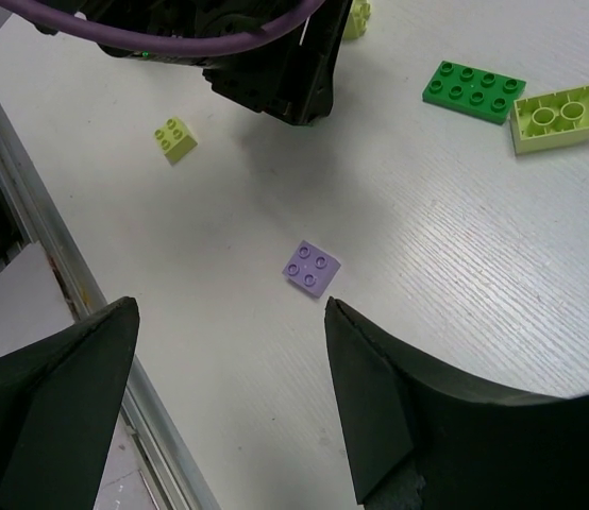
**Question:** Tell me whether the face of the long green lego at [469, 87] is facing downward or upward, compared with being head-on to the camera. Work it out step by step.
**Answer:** Normal (right, down, forward): [-0.34, -0.24, -0.91]
Result: Up.

